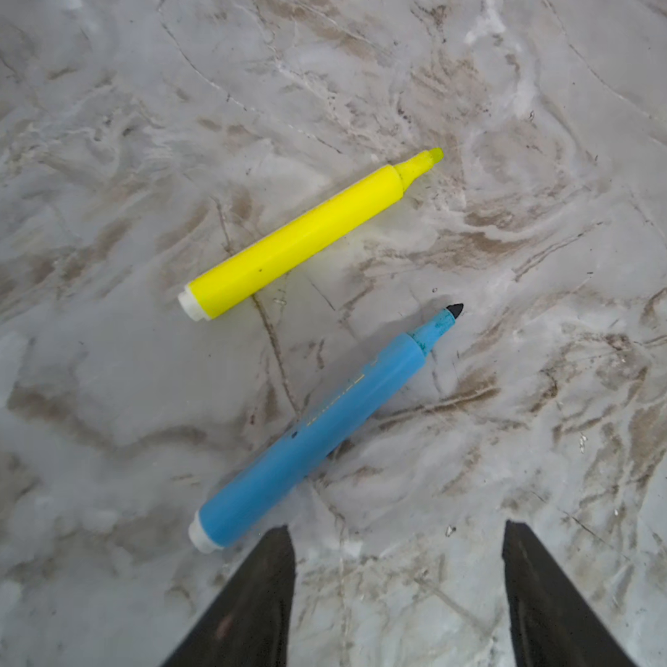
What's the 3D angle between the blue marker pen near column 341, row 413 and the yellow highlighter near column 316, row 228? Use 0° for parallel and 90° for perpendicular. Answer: 5°
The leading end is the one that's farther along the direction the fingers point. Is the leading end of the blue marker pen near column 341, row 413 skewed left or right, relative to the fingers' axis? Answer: right
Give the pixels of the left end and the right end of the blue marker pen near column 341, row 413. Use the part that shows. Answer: column 195, row 546 and column 462, row 304
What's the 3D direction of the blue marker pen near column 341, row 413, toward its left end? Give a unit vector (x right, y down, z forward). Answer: (-0.78, 0.62, -0.10)
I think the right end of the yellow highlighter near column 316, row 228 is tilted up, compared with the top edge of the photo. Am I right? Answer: yes
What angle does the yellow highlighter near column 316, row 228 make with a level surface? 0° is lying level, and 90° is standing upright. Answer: 0°
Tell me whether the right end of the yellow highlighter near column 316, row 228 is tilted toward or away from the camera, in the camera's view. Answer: away
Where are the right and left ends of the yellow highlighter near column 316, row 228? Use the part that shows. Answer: column 441, row 150 and column 184, row 311
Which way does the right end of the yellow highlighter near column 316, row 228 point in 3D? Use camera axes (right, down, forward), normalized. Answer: (0.83, -0.55, 0.09)
